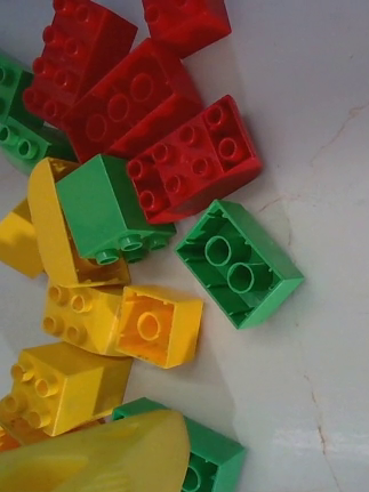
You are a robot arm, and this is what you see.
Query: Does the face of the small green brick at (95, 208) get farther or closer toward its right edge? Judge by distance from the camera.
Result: Closer
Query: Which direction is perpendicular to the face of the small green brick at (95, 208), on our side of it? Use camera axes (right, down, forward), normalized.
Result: [-0.64, -0.01, -0.77]
